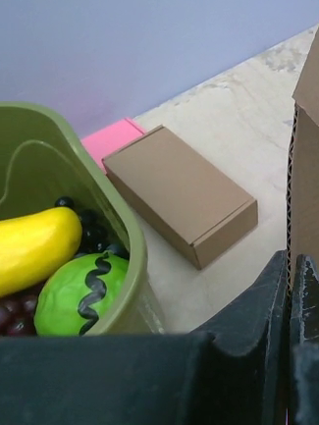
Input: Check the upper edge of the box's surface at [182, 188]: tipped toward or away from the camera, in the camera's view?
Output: Away
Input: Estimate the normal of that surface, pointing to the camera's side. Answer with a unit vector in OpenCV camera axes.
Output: (-0.23, -0.59, -0.77)
